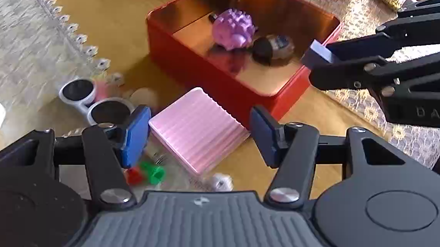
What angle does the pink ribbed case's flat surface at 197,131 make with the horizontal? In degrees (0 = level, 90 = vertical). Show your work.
Normal (right, down, forward): (0.14, -0.53, -0.84)
Up: (0.07, -0.55, -0.83)
Result: 4 degrees

